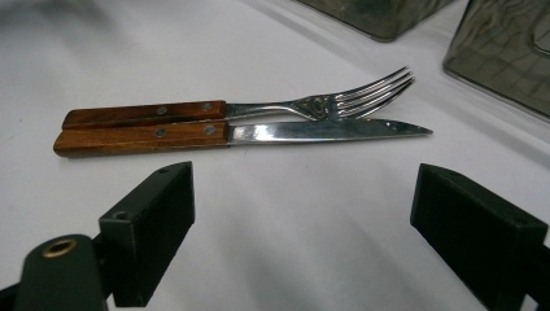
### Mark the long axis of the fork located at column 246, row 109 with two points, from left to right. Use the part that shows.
column 60, row 119 and column 414, row 101

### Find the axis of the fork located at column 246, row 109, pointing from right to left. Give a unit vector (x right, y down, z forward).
x=-1.00, y=0.05, z=0.00

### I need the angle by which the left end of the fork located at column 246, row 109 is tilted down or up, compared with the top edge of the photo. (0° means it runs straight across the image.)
Down by 3 deg

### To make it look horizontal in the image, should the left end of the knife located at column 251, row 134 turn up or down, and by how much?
Turn it up by 3 deg

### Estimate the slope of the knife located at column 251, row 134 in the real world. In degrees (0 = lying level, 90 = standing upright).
4 deg

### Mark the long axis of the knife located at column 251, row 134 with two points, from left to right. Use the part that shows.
column 53, row 143 and column 431, row 126

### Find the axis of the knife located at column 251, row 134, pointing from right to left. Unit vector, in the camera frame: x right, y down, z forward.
x=-1.00, y=0.05, z=0.01

